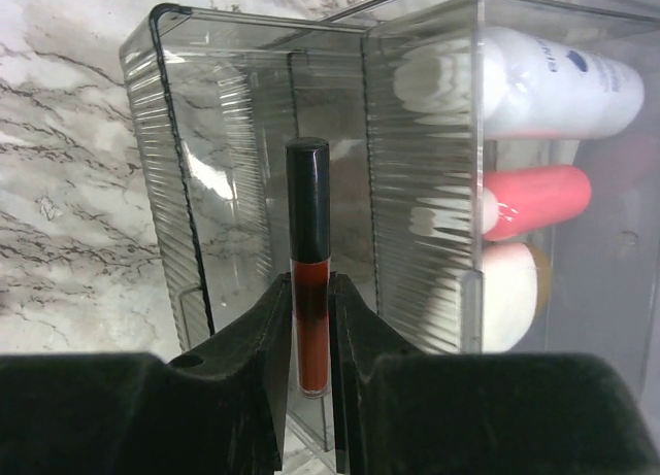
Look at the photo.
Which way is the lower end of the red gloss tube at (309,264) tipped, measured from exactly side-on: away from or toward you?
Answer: away
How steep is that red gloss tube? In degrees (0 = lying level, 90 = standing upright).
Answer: 6 degrees
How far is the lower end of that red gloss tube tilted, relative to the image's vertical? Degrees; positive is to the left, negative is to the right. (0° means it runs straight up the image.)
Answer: -1
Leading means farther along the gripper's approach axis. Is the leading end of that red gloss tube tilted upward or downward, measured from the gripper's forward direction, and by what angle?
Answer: 60 degrees up
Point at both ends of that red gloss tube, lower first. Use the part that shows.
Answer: (312,397) and (307,138)
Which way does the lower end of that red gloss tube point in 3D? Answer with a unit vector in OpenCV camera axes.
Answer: (0.00, 0.93, 0.36)
